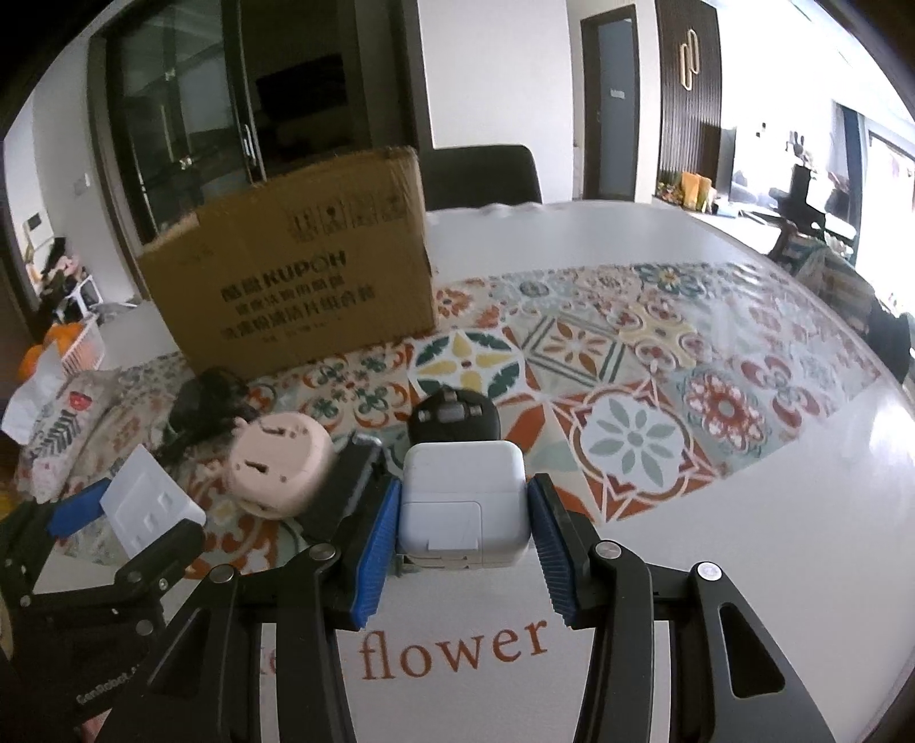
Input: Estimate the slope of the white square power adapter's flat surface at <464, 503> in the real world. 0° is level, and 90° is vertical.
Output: 4°
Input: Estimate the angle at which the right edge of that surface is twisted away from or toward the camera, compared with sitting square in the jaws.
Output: 1° toward the camera
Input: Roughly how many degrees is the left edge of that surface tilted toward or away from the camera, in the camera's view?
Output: 1° away from the camera
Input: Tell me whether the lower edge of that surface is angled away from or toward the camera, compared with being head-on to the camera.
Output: Toward the camera
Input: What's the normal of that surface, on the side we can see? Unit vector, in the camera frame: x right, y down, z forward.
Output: [-0.03, -0.73, -0.69]
